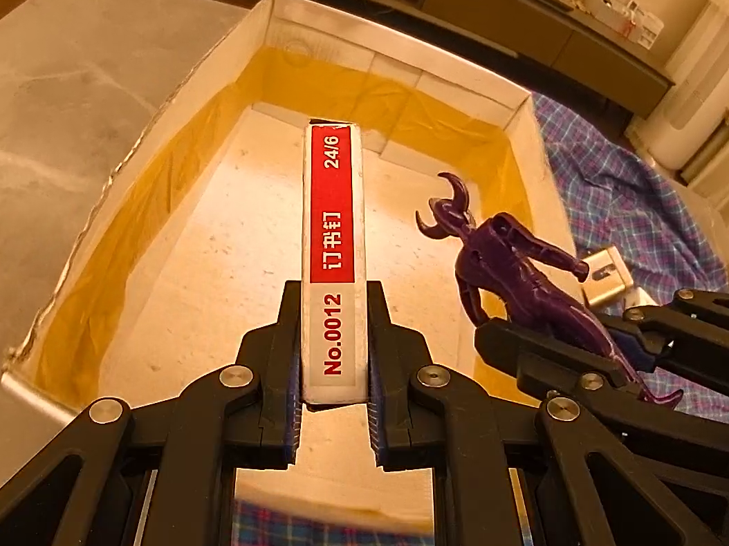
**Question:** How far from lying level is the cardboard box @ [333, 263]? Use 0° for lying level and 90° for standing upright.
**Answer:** 20 degrees

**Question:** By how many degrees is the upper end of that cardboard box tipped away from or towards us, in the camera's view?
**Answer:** 12 degrees away

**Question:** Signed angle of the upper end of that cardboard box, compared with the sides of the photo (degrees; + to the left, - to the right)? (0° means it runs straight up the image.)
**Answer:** 1

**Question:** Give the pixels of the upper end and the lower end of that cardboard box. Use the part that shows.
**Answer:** [332, 120] and [334, 405]

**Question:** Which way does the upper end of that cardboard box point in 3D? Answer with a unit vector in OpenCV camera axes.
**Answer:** (-0.03, -0.99, 0.16)

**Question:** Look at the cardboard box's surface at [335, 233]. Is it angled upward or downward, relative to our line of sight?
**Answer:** up

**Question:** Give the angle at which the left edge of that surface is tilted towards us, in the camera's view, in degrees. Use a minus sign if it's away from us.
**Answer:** 2

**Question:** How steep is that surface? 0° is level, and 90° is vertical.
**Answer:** 24 degrees

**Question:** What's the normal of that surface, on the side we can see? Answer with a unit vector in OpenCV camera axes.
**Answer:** (0.11, -0.18, -0.98)

